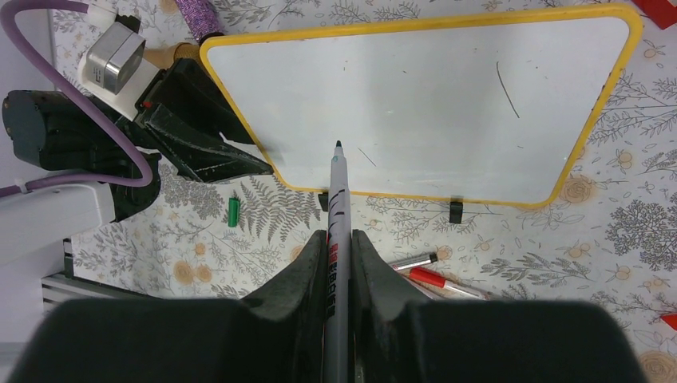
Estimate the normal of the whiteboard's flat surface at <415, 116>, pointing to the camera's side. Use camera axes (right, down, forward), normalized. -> (-0.12, 0.81, -0.57)
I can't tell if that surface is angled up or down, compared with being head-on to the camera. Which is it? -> down
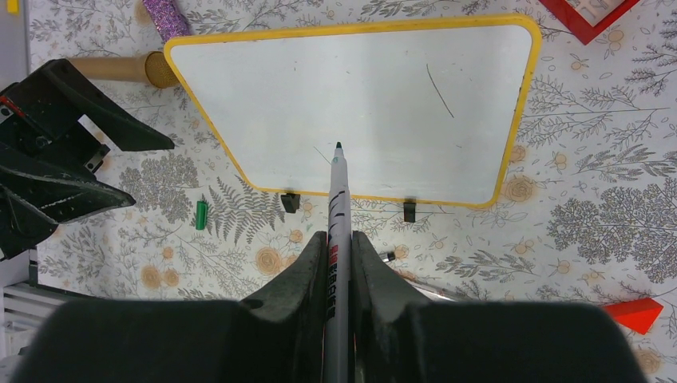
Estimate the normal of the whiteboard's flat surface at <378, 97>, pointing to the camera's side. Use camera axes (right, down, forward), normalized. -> (-0.23, 0.80, -0.55)
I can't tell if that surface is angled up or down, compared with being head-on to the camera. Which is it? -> down
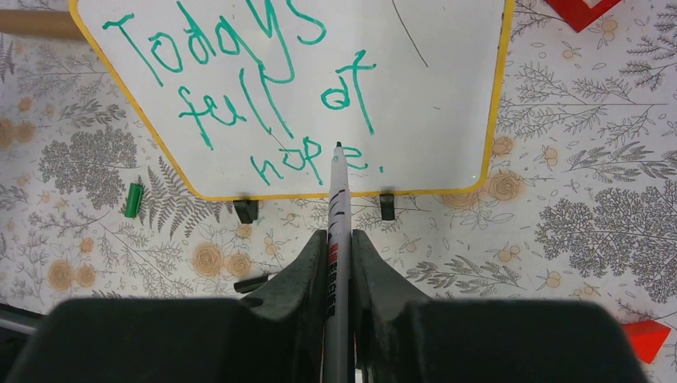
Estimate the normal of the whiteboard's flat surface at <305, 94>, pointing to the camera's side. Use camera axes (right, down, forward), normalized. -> (-0.13, 0.72, -0.69)
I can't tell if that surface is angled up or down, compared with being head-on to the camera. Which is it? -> down
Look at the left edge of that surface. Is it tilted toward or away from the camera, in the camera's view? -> away
